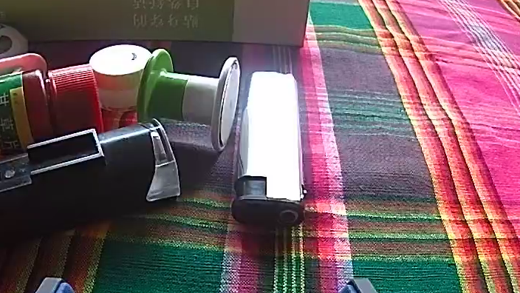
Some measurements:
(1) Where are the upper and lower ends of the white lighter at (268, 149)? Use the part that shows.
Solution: (268, 72) and (266, 227)
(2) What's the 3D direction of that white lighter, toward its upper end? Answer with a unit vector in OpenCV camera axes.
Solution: [0.02, -0.67, 0.75]
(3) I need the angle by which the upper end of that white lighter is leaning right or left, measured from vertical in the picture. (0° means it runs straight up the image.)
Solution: Right by 1°.
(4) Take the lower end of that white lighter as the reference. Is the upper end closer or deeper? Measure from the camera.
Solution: Deeper.
